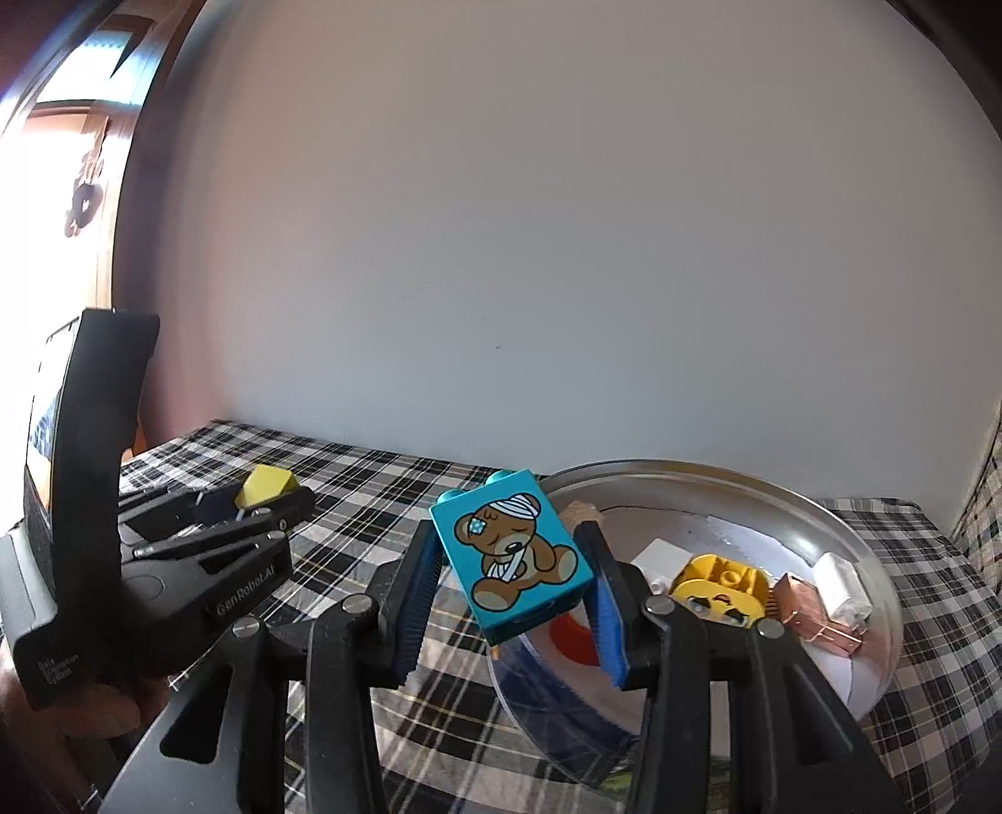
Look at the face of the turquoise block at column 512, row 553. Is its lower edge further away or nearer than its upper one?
nearer
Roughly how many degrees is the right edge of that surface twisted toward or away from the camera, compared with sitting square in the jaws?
1 degree away
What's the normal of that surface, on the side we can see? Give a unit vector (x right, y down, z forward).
(0.02, -0.69, -0.72)
